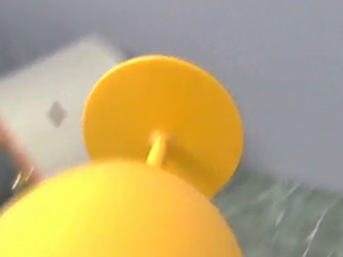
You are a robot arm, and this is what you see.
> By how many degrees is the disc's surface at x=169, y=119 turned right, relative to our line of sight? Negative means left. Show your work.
Normal (right, down, forward): x=-0.09, y=0.26, z=-0.96
Result: -6
